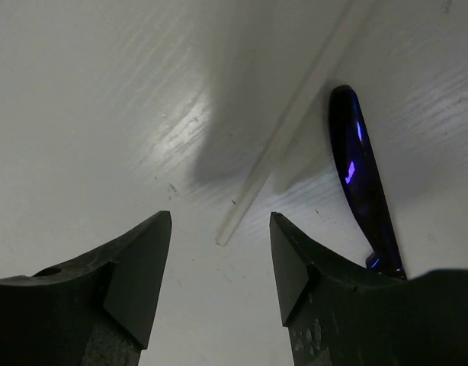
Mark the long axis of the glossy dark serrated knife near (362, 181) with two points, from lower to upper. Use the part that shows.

(392, 280) and (334, 88)

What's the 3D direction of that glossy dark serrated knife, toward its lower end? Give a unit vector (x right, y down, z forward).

x=0.43, y=0.79, z=0.44

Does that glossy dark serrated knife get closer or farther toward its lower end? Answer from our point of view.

farther

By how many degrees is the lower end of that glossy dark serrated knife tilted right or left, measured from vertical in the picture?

17 deg right

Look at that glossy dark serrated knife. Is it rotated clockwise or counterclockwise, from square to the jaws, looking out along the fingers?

counterclockwise

